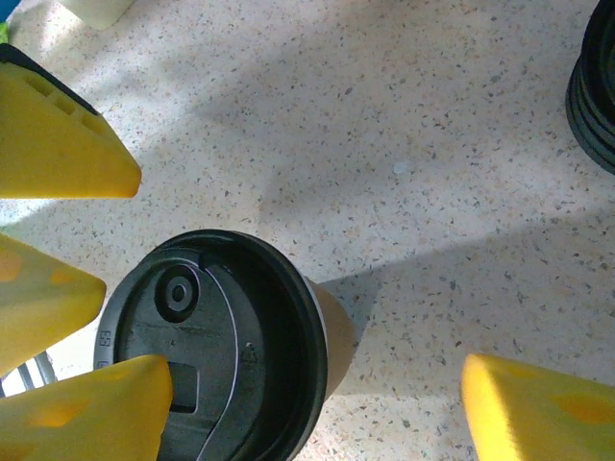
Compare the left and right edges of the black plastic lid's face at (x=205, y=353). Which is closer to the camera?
The right edge.
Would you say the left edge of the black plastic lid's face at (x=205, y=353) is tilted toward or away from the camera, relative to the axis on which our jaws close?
Away.
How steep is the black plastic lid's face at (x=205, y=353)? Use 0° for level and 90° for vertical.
2°.
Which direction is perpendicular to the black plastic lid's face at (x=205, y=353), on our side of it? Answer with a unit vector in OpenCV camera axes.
(-0.39, -0.20, -0.90)
